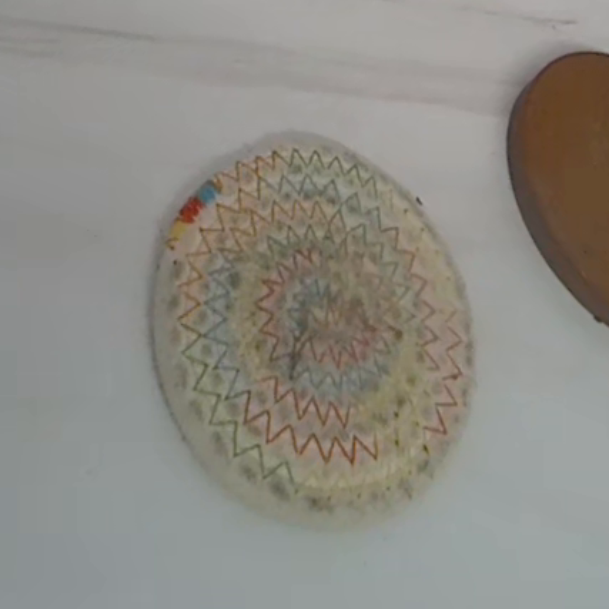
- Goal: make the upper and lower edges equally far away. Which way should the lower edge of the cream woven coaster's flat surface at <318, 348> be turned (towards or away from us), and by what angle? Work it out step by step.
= Normal (right, down, forward): (0.38, -0.32, -0.87)
Result: turn it away from us by 18 degrees
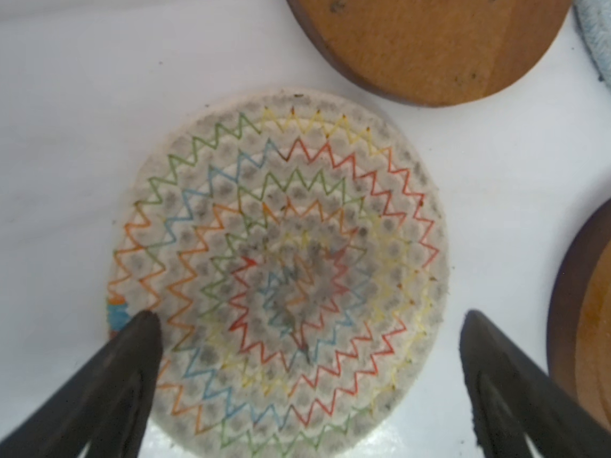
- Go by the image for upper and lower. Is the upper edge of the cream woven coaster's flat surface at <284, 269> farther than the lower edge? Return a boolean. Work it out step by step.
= Normal (right, down, forward): (0.14, 0.25, -0.96)
Result: false
